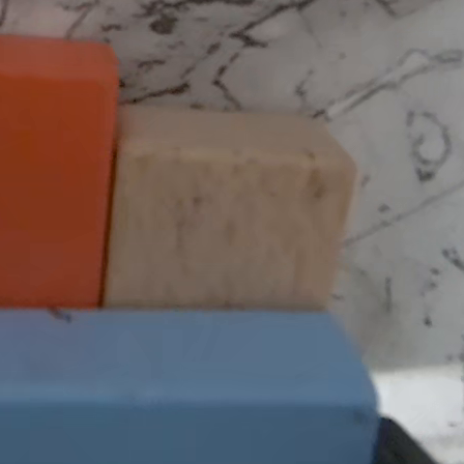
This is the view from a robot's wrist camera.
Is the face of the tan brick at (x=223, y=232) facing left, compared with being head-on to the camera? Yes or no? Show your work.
Normal (right, down, forward): (0.19, 0.49, -0.85)
Result: no

